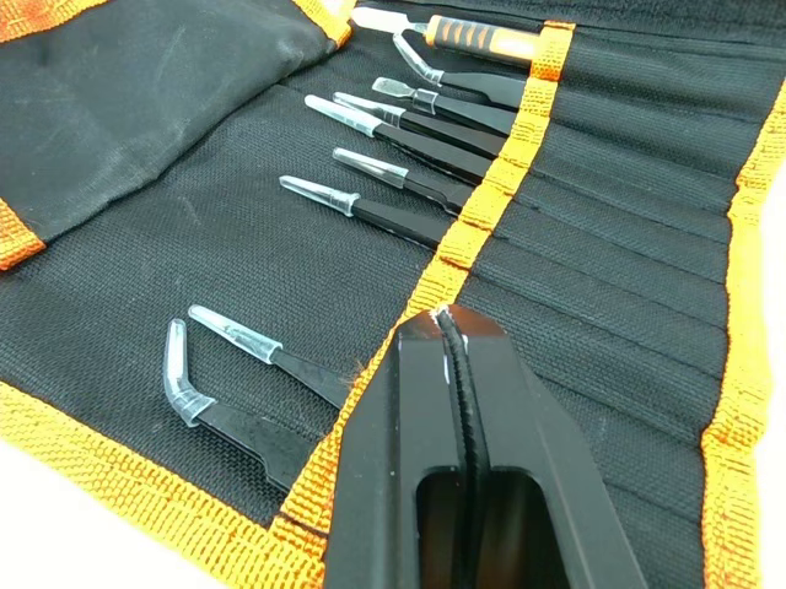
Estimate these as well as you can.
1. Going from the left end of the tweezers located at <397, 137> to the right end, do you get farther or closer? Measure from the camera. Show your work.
Ends: right <485, 174>; left <305, 98>
Axis, left to right (right, down, forward): x=0.85, y=0.45, z=-0.27
Result: Closer.
